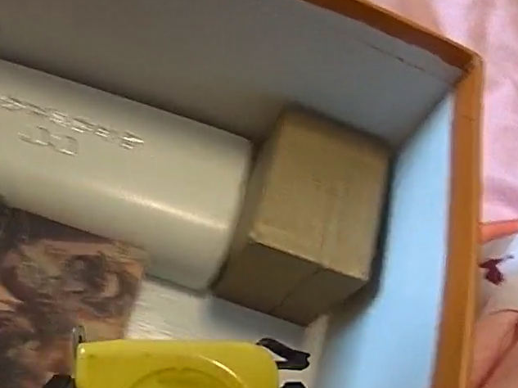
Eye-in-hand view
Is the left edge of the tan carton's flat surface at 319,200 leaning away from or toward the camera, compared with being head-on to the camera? toward
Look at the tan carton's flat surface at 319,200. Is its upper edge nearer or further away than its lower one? further away
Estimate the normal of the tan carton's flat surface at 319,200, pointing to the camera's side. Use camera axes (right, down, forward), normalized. x=0.23, y=-0.46, z=-0.86
